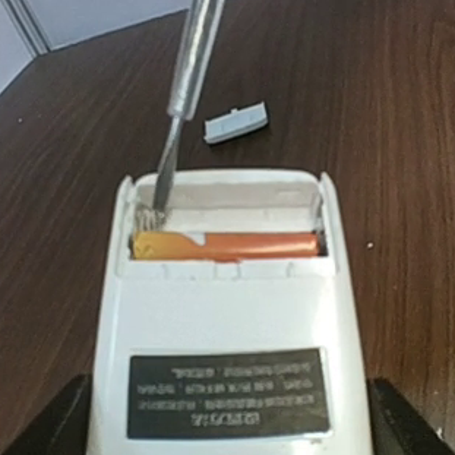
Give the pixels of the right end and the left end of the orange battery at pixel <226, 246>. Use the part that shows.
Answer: <318, 243> and <133, 247>
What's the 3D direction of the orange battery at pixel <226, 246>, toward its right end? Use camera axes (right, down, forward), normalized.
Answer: x=1.00, y=-0.03, z=-0.03
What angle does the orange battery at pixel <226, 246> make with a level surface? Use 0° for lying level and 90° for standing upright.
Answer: 18 degrees
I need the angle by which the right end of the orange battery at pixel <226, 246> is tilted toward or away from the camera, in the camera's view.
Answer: toward by 2 degrees
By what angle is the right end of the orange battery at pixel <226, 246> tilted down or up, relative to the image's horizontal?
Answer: up by 1 degree
